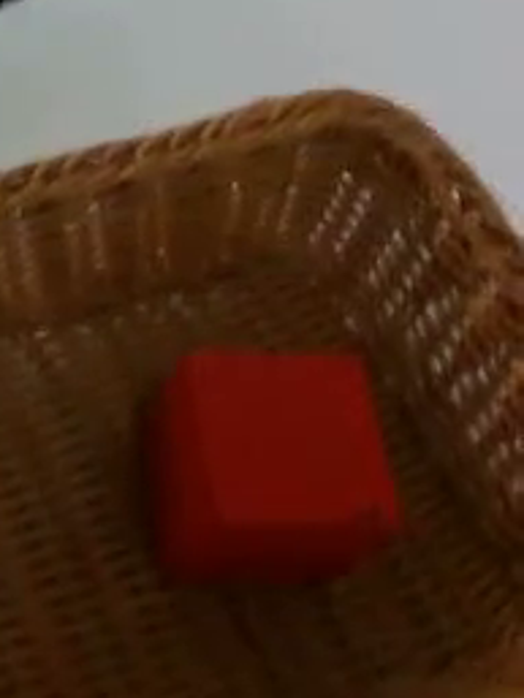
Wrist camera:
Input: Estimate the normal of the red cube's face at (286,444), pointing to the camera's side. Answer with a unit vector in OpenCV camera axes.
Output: (0.34, -0.42, -0.84)
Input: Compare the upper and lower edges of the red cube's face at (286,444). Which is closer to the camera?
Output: The lower edge.
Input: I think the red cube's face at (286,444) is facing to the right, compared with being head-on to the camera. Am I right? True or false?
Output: True.
